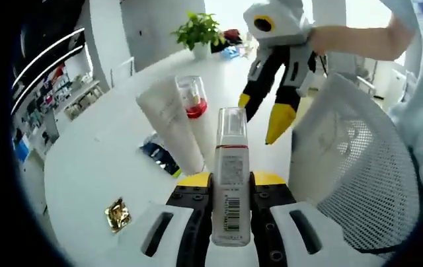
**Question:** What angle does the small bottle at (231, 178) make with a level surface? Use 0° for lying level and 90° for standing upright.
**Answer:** 16°

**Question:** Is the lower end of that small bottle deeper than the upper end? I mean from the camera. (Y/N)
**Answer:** N

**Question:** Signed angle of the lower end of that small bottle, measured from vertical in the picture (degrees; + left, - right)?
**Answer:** 1

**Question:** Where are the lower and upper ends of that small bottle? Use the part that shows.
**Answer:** (229, 246) and (232, 108)

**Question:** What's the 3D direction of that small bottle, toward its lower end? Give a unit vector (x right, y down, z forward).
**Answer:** [-0.09, 0.87, -0.48]

